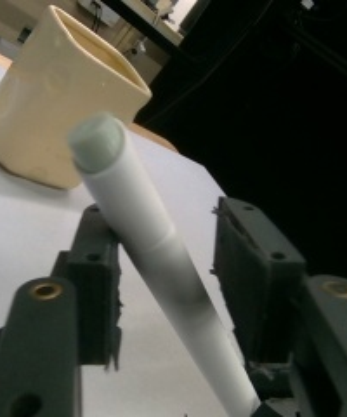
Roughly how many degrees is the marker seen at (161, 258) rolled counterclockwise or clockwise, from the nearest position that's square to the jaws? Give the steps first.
Ends: lower (249, 415); upper (84, 120)
Axis, upper to lower (right, down, forward): [0.43, 0.83, 0.35]
Fingers: [-0.11, -0.30, 0.95]
Result: counterclockwise by 28°
